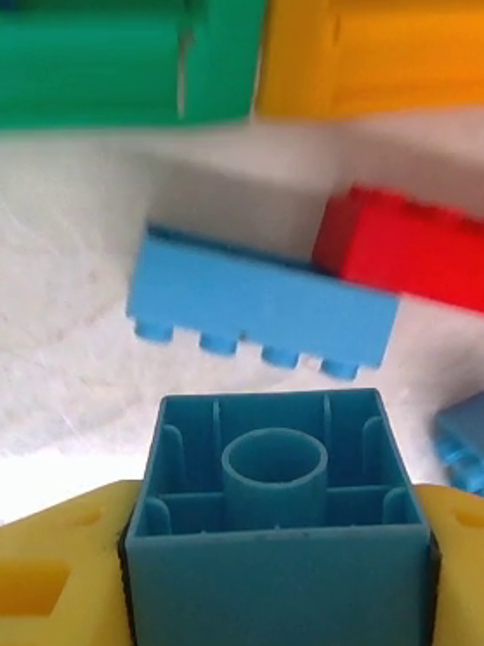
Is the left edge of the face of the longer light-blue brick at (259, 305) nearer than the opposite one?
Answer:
Yes
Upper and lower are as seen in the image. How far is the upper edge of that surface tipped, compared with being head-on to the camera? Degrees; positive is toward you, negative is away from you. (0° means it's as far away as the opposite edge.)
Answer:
13
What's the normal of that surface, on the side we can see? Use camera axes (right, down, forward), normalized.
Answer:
[0.13, 0.25, -0.96]
